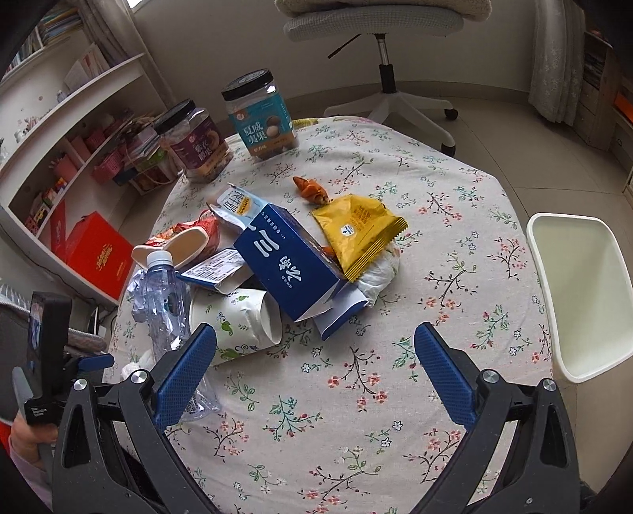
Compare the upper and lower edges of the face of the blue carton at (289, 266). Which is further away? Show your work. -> Normal (right, down, forward): (-0.26, -0.17, -0.95)
Result: The upper edge
